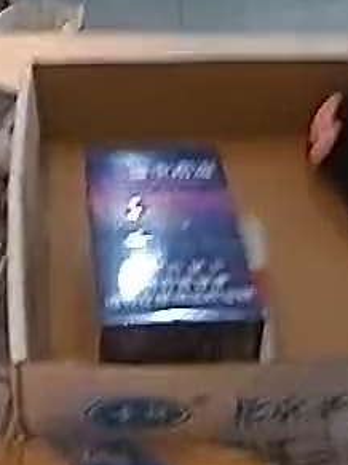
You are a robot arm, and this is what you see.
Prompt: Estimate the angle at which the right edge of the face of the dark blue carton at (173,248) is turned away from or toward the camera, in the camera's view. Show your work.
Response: Normal (right, down, forward): x=0.06, y=-0.79, z=-0.61
Result: 5 deg away from the camera.

